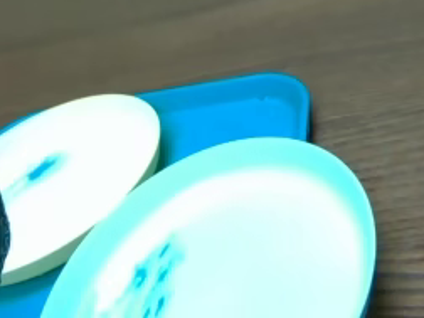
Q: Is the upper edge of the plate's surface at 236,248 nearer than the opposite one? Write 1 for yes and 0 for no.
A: 0
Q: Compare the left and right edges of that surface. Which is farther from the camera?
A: Left
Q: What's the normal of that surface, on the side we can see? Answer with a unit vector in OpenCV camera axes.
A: x=-0.33, y=-0.73, z=-0.59
